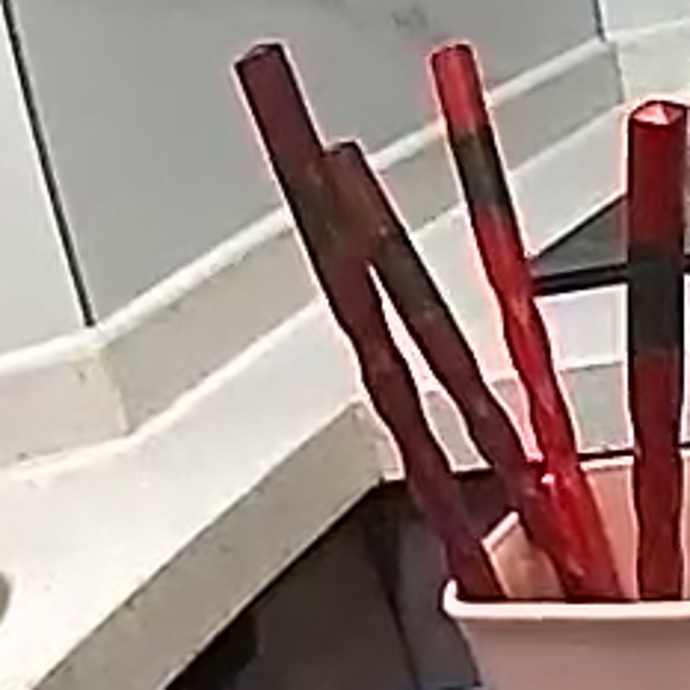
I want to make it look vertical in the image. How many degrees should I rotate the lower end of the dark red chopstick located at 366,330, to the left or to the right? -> turn it 23° to the left
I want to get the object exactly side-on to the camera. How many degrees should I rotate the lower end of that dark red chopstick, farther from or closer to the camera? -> turn it 7° closer to the camera
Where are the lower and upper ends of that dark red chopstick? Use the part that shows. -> 490,611 and 255,49
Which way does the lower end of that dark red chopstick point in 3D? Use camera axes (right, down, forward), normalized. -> [0.42, 0.90, 0.12]
